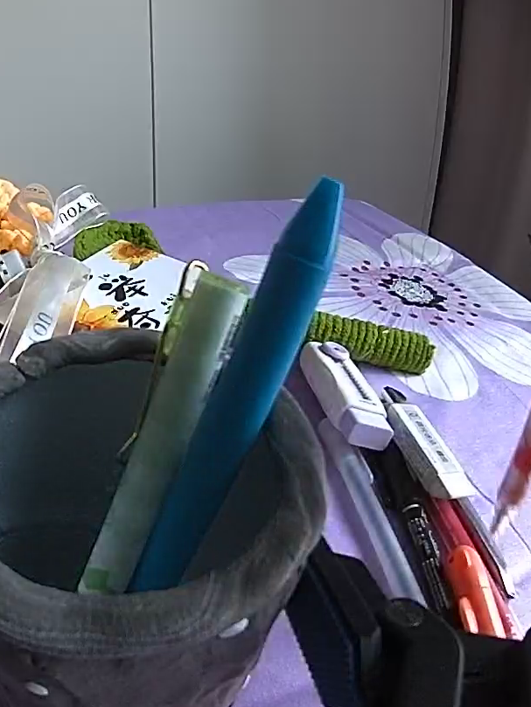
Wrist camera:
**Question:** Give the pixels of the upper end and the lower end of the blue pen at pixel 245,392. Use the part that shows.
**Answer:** 332,180 and 142,598

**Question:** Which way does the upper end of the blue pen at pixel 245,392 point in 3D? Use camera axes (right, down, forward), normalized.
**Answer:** x=0.39, y=-0.87, z=-0.31

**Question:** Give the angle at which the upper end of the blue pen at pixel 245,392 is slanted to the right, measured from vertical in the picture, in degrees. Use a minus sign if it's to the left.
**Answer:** 24

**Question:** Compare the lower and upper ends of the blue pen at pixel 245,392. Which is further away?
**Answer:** Lower

